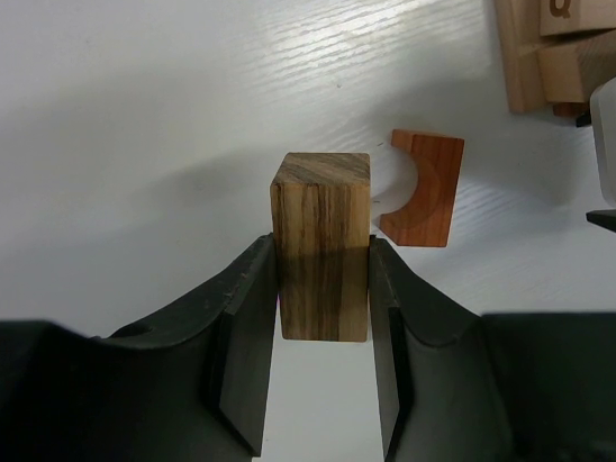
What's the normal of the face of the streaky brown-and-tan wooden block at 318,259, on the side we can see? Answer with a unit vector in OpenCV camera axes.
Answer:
x=-0.12, y=0.47, z=-0.87
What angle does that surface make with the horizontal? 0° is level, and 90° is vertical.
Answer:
20°
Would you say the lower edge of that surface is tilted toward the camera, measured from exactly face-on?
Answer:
no
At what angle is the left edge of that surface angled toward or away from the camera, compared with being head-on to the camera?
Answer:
6° away from the camera
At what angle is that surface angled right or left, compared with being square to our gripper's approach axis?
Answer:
3° left
